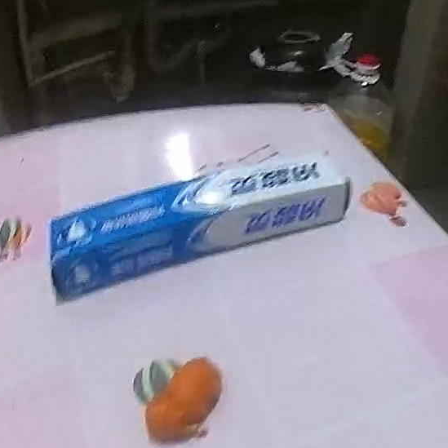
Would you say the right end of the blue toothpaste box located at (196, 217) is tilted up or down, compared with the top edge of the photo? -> Up
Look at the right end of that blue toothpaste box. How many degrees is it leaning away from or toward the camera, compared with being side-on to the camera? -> Away by 7 degrees
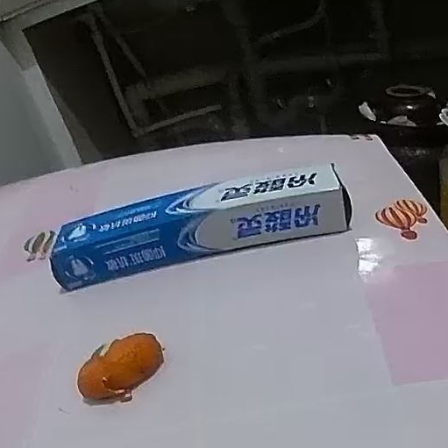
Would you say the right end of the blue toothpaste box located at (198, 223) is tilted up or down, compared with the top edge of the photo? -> Up
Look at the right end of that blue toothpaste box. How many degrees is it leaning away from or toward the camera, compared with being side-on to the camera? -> Toward by 10 degrees
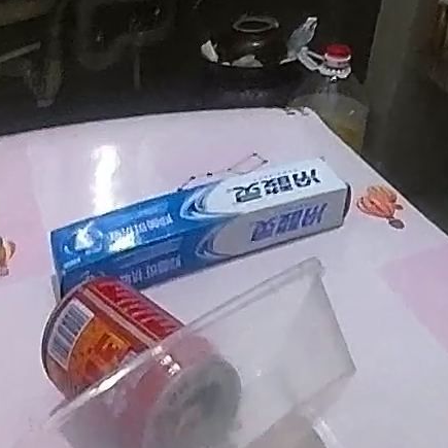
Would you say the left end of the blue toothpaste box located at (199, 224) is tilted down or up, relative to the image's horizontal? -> Down
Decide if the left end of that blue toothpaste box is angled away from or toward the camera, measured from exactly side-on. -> Toward
